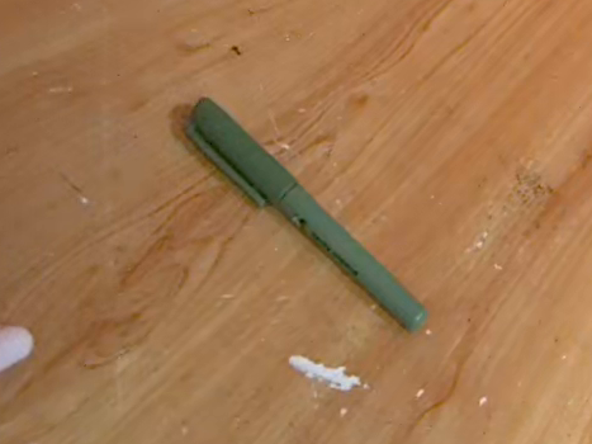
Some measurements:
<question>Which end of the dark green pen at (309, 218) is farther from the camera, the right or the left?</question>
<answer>the left end</answer>
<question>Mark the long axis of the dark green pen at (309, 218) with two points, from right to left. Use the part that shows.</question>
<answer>(424, 321) and (189, 110)</answer>
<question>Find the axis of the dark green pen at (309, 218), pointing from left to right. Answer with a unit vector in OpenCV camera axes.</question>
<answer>[0.72, 0.65, -0.24]</answer>
